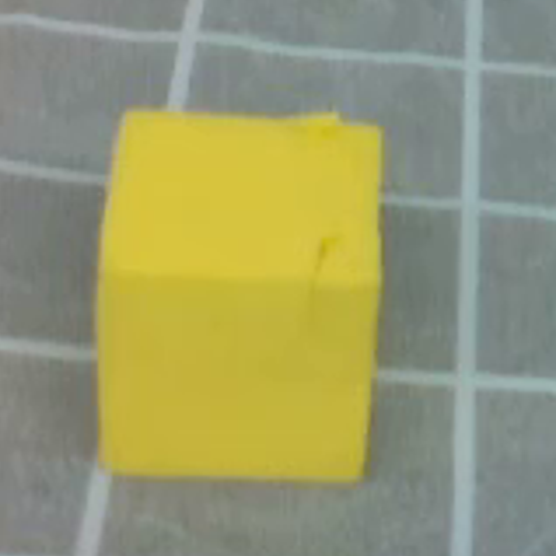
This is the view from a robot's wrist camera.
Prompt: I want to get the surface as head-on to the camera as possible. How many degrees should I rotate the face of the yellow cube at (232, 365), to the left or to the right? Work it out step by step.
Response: Normal (right, down, forward): (-0.03, 0.64, -0.77)
Result: Turn it 4° right.

